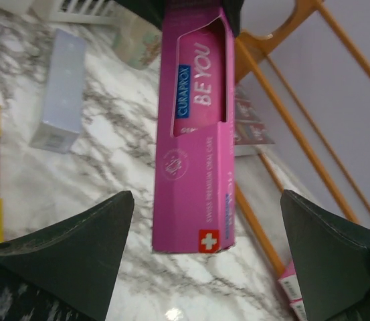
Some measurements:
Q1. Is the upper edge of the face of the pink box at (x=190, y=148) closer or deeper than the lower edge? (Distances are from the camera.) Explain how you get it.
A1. Normal (right, down, forward): x=-0.37, y=-0.22, z=-0.90
Result: Deeper.

